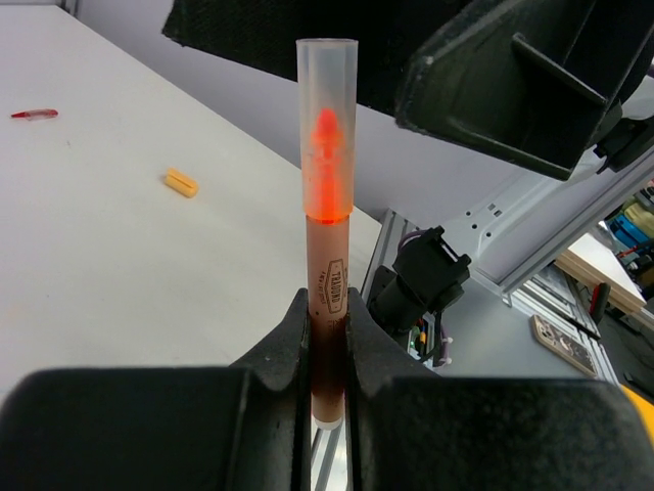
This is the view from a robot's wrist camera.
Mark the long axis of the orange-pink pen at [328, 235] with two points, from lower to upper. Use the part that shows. [330, 428] and [327, 39]
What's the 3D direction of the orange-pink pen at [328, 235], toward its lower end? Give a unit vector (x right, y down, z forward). [0.01, 0.89, 0.46]
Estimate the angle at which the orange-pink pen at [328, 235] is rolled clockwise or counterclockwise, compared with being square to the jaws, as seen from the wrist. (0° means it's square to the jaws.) 0 deg
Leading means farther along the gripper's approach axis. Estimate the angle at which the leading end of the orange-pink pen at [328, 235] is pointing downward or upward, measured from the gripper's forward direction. up by 67 deg
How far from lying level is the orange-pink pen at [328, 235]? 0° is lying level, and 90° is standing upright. 58 deg
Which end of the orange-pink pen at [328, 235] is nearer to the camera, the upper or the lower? upper
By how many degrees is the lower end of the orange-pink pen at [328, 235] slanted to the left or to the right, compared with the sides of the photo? 0 deg
